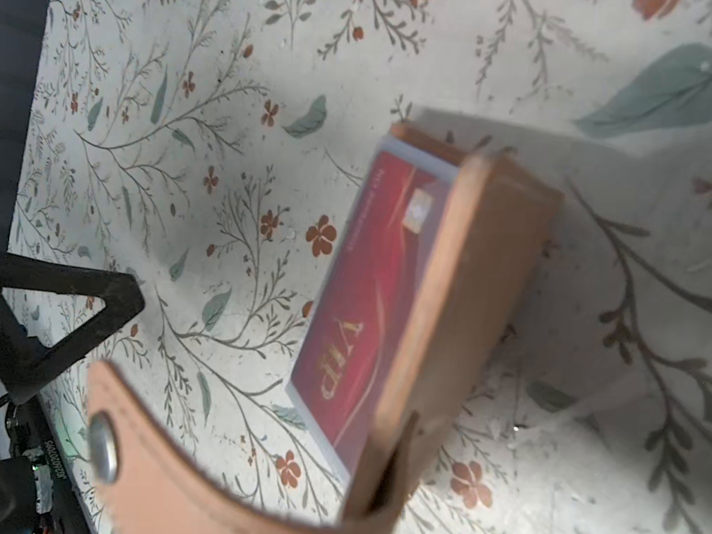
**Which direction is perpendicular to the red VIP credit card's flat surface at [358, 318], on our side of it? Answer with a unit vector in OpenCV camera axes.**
(-0.73, -0.16, -0.67)

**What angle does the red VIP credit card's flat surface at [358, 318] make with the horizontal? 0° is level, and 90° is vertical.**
8 deg

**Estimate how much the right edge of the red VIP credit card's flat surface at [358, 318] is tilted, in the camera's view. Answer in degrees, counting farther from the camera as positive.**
-47

